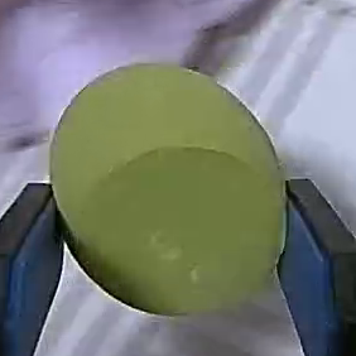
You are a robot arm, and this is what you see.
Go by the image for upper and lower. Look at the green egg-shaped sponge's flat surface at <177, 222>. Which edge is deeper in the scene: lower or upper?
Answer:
lower
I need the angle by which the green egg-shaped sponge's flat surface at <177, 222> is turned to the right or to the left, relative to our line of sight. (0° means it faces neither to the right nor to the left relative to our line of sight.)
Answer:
0°
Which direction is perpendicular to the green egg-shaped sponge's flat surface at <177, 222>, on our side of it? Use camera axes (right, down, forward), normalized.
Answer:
[0.01, 0.39, -0.92]
